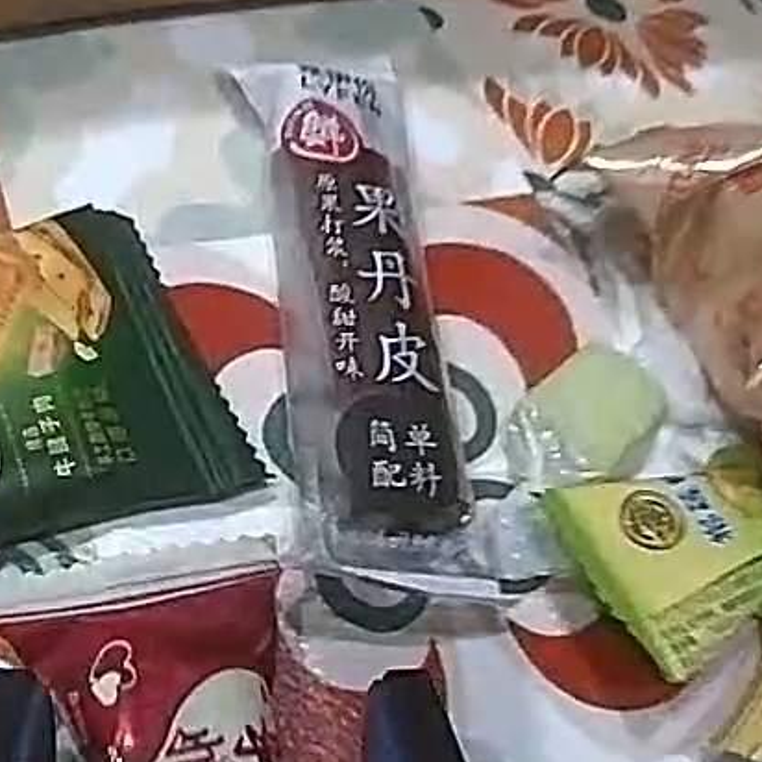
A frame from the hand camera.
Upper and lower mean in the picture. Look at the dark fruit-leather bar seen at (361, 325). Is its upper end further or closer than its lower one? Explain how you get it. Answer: Ends: upper (317, 54); lower (398, 598)
Axis, lower to upper (right, down, forward): x=-0.13, y=-0.85, z=0.51
Result: Further.
